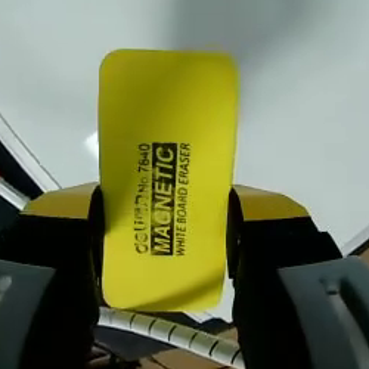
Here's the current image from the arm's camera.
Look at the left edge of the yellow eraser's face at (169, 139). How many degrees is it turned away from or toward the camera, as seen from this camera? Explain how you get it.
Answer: Normal (right, down, forward): [0.13, 0.25, -0.96]
Result: 5° toward
